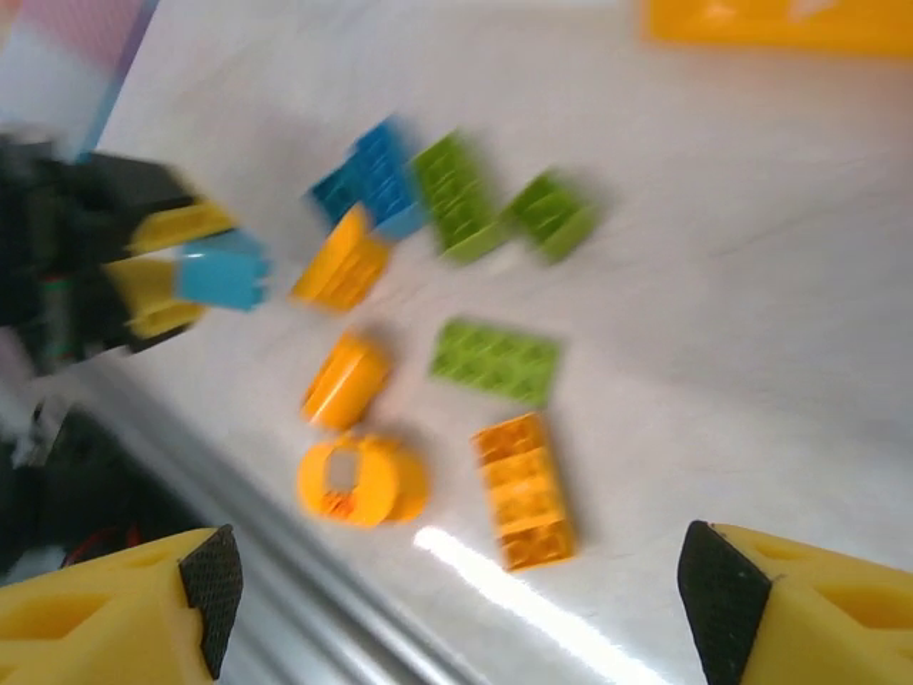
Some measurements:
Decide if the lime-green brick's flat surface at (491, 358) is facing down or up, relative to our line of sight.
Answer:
Up.
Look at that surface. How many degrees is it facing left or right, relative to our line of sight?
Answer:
24° left.
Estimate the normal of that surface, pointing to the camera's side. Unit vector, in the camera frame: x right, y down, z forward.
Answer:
x=-0.45, y=-0.22, z=-0.86
